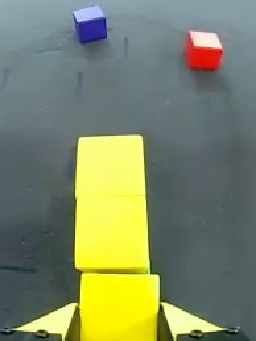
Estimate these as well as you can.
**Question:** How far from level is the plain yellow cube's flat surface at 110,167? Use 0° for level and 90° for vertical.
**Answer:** 1 deg

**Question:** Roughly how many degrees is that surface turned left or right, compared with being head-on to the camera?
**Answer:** left by 4 deg

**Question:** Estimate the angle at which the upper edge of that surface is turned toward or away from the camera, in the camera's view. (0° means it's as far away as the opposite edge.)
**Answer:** away from the camera by 25 deg

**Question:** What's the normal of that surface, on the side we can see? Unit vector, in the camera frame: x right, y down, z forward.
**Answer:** (0.00, -0.42, -0.91)

